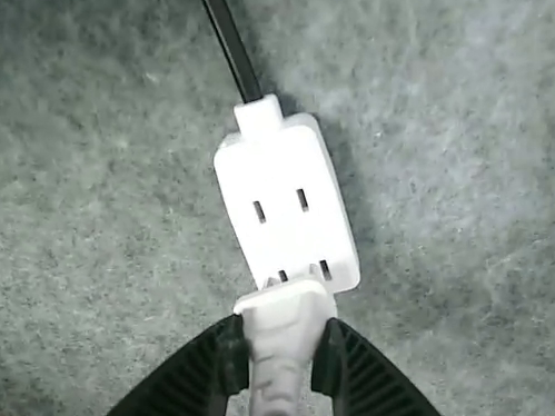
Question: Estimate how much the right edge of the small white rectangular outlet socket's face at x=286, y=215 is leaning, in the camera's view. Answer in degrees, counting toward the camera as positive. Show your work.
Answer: Normal (right, down, forward): (-0.06, 0.36, -0.93)
Result: 3

